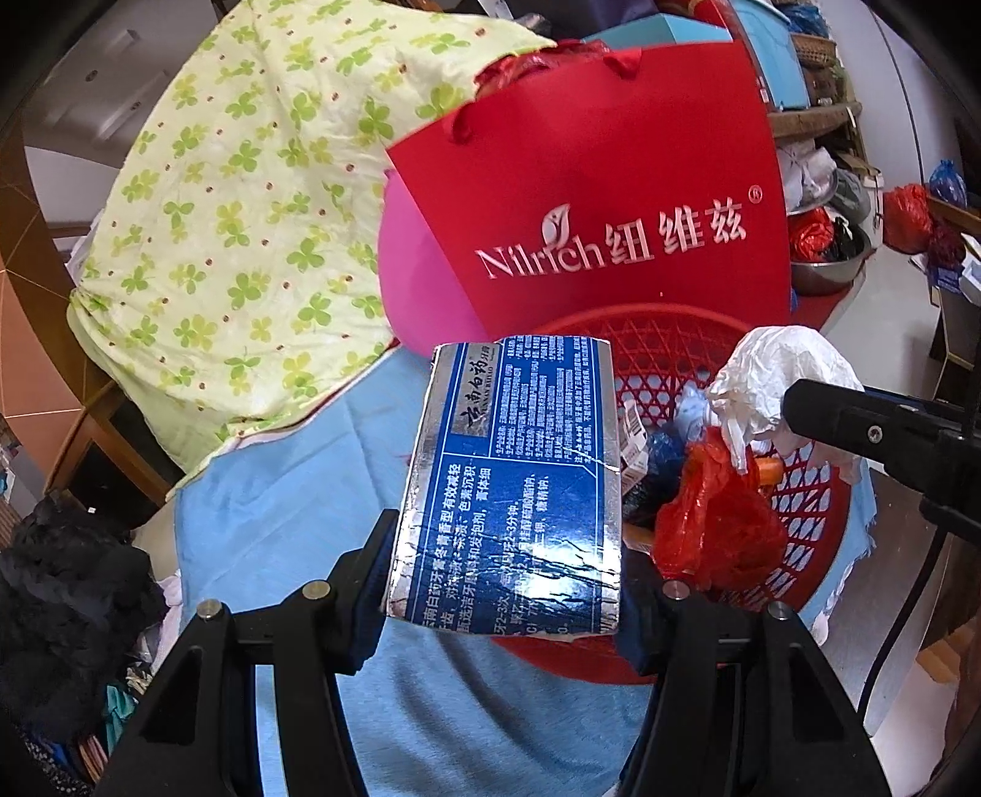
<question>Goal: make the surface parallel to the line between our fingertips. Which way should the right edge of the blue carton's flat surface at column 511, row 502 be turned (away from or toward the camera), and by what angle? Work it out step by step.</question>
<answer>Normal (right, down, forward): (-0.02, -0.55, -0.84)
Line between the fingertips: (1.00, 0.01, 0.01)
Result: Turn it 2° away from the camera</answer>
